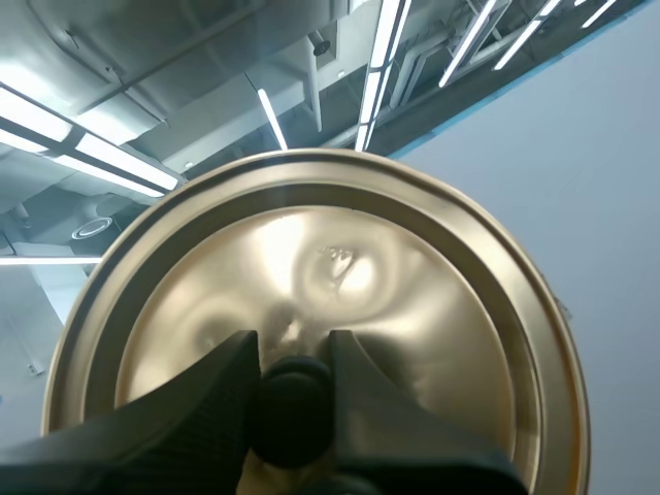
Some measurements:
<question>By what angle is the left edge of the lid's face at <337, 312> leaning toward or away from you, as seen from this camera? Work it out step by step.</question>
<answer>Normal (right, down, forward): x=-0.07, y=-0.18, z=-0.98
Result: 3 degrees away</answer>
